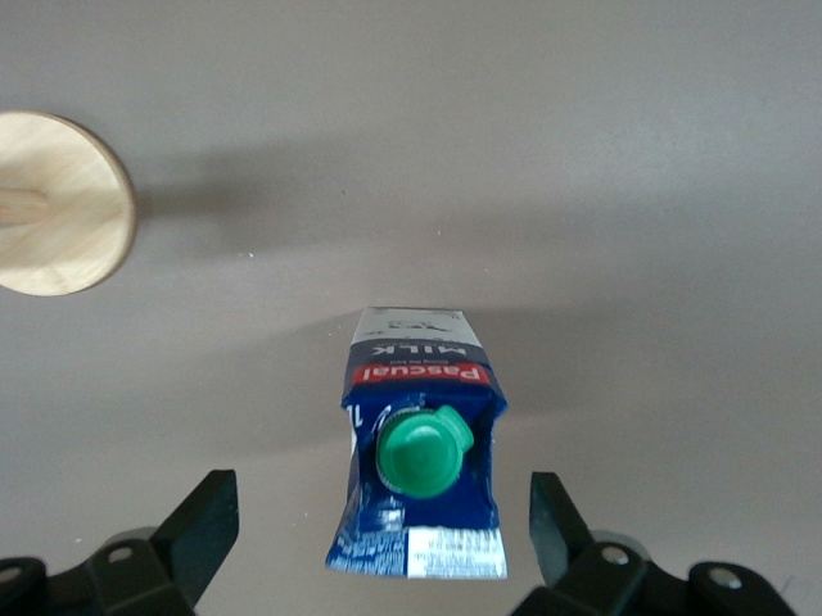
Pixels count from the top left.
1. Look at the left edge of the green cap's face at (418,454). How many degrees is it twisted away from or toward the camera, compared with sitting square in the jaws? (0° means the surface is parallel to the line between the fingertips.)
toward by 4 deg
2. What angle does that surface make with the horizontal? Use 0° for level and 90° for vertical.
8 deg
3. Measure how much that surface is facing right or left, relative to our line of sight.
right by 4 deg
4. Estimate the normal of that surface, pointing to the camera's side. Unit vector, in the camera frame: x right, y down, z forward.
[0.06, 0.03, -1.00]
